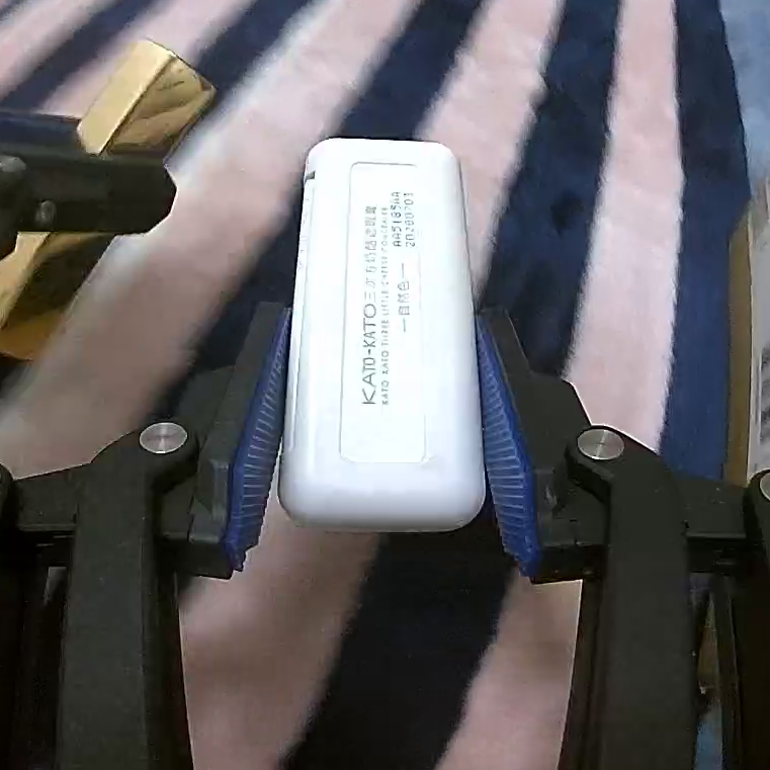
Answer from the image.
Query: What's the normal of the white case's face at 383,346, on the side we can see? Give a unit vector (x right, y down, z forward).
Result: x=0.04, y=-0.34, z=-0.94
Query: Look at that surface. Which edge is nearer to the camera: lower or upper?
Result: lower
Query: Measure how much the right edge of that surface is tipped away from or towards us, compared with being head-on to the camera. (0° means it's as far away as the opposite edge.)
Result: away by 2 deg
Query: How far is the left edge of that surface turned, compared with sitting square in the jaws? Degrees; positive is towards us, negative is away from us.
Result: 1
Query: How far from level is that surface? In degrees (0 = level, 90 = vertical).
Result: 4 deg
